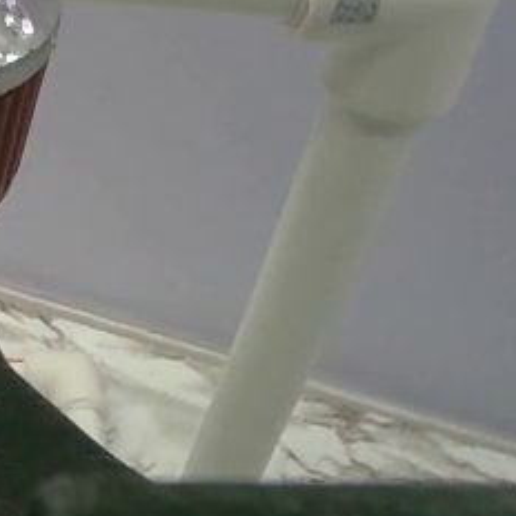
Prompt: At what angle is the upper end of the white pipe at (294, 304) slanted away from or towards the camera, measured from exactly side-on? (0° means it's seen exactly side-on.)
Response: Towards by 41°

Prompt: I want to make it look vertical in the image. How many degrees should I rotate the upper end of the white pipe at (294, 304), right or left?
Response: Turn it left by 22°

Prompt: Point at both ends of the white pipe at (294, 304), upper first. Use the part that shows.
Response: (370, 112) and (217, 492)

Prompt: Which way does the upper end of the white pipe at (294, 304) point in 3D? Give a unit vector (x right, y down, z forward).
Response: x=0.26, y=-0.75, z=-0.61

